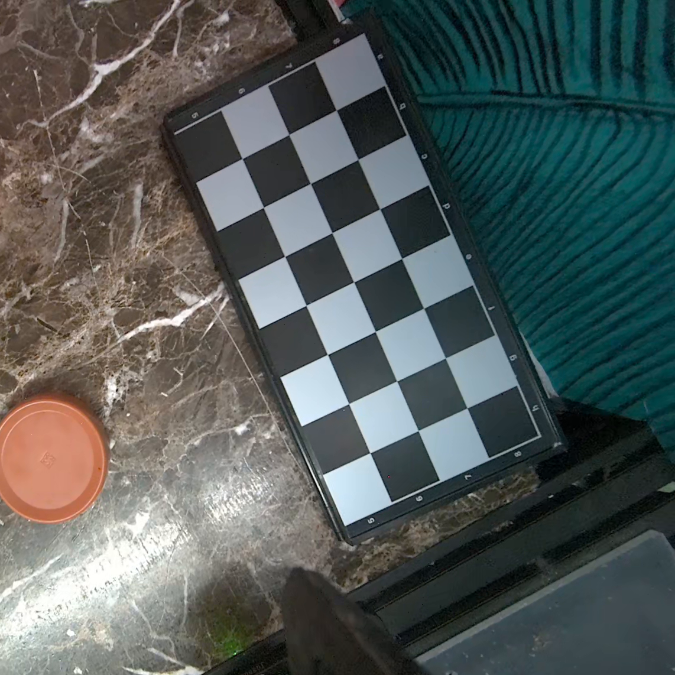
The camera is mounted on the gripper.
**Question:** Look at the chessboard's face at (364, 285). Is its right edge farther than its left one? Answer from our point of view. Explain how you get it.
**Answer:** Normal (right, down, forward): x=0.45, y=-0.04, z=-0.89
Result: Yes

